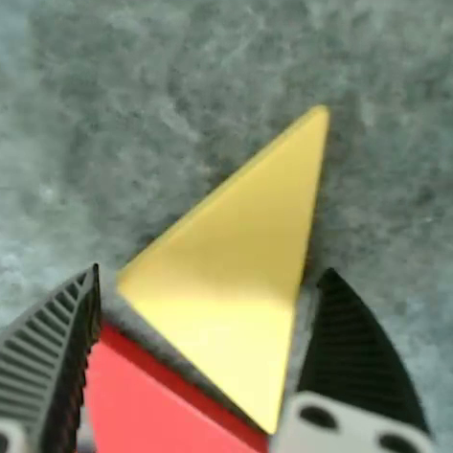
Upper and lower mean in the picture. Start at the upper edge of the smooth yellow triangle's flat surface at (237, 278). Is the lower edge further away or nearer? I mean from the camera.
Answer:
further away
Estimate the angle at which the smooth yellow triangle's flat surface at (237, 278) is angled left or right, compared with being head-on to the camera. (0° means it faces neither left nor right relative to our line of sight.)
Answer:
5 deg right
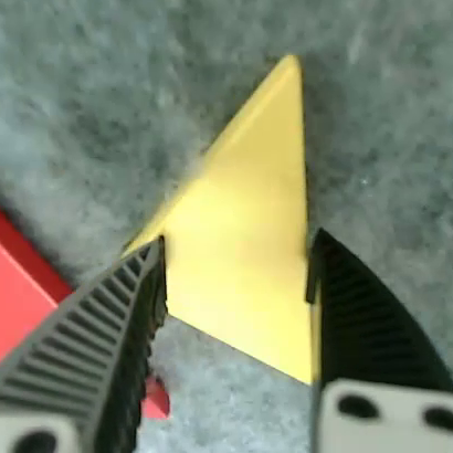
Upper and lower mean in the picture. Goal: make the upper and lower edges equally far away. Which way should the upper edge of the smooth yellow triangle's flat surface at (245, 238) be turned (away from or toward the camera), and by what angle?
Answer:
turn it 33 deg away from the camera
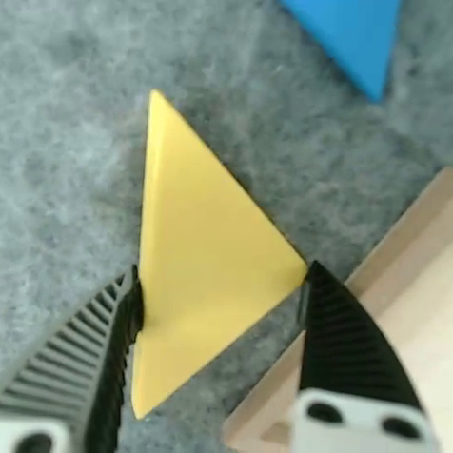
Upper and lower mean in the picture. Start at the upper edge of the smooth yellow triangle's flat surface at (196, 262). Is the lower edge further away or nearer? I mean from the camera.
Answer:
further away
